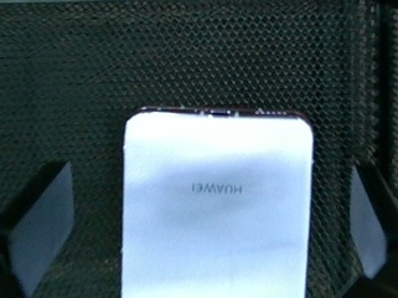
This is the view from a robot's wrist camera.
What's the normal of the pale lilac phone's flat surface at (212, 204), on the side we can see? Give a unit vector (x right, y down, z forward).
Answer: x=-0.08, y=0.33, z=-0.94
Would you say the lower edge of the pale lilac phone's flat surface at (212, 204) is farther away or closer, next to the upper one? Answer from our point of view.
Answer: farther away
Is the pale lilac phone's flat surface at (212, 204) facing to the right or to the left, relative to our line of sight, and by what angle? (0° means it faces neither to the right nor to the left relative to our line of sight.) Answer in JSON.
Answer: {"direction": "left", "degrees": 3}
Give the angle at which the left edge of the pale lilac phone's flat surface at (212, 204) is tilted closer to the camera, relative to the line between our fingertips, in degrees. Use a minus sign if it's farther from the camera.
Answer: 1
